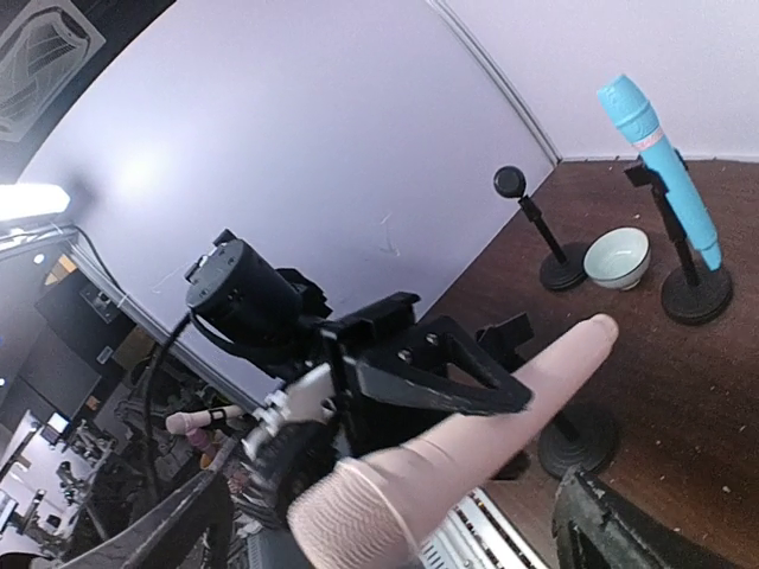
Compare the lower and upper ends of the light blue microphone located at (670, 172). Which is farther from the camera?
Lower
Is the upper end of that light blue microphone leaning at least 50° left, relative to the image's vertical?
No
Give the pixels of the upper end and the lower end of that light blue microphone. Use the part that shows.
(609, 83) and (719, 267)
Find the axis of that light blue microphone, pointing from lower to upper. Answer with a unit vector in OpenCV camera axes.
x=-0.69, y=-0.71, z=-0.15
